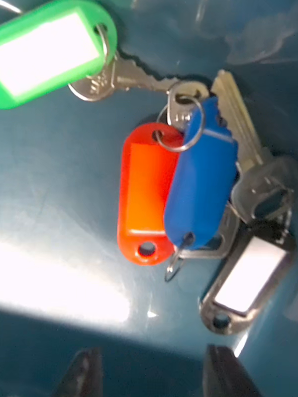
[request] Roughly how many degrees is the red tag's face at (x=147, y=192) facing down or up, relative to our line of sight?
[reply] Down by 14°
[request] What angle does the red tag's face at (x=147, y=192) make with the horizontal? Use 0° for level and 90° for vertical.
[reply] 2°
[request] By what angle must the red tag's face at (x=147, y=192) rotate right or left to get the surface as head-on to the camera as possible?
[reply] Turn it left by 5°
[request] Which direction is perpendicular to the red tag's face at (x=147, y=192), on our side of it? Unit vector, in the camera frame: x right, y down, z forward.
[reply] (0.09, 0.26, -0.96)
